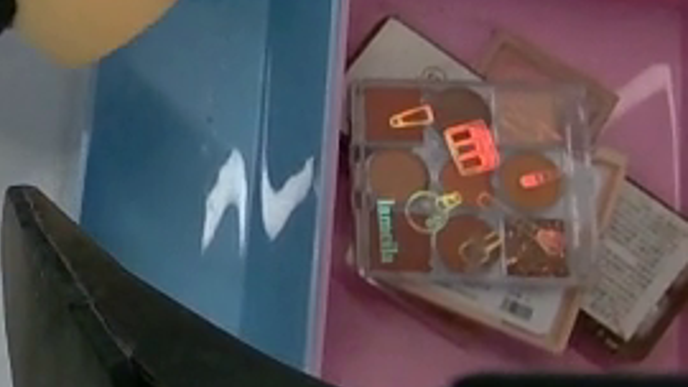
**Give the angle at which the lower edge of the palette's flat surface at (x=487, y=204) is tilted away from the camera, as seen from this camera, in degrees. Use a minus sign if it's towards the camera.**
-8

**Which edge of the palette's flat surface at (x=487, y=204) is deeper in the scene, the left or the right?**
Right

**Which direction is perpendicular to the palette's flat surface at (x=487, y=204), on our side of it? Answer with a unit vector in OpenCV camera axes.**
(0.30, -0.13, -0.95)

